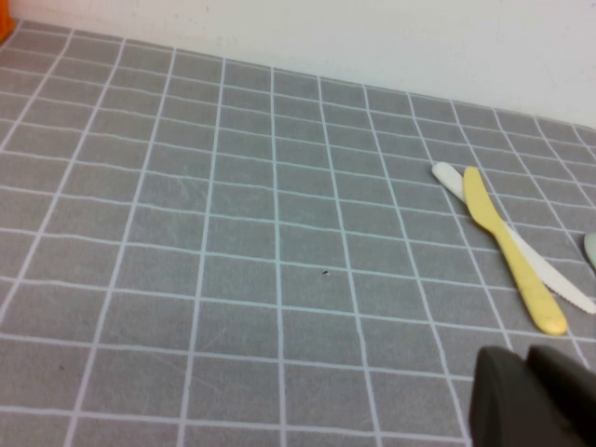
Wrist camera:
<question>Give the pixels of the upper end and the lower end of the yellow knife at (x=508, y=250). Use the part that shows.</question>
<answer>(x=461, y=171) and (x=559, y=334)</answer>
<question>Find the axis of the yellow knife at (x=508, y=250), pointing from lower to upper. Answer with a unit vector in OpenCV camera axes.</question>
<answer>(-0.13, -0.64, 0.76)</answer>
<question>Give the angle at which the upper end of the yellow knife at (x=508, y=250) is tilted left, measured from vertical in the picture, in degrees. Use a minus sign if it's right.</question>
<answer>31</answer>
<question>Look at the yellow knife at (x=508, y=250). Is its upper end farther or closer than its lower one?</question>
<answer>Farther.</answer>
